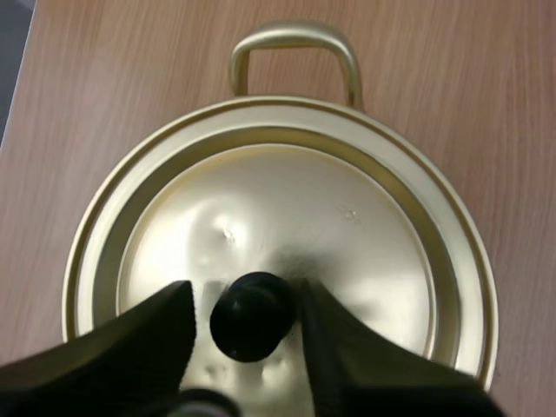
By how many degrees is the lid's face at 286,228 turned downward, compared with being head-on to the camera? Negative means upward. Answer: -2
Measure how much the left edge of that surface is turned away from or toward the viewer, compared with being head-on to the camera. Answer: away from the viewer by 6°
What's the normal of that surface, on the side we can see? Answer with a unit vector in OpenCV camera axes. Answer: [-0.13, -0.09, -0.99]
